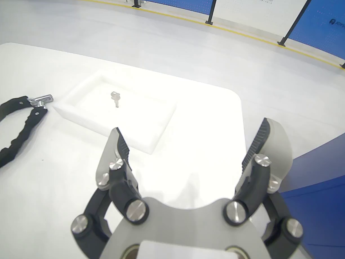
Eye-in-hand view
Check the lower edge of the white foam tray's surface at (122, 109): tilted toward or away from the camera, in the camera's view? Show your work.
Normal (right, down, forward): x=0.04, y=-0.45, z=-0.89
Result: toward
